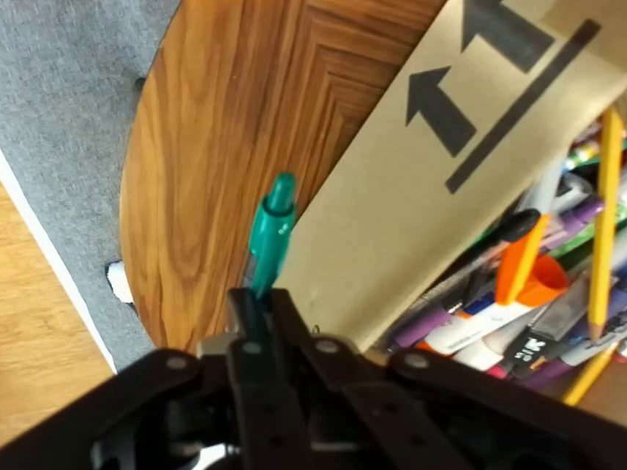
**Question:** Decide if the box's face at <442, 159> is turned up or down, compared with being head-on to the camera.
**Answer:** up

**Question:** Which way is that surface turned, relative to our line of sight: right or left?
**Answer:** left

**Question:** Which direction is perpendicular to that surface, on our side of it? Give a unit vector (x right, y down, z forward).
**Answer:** (-0.81, -0.29, -0.51)

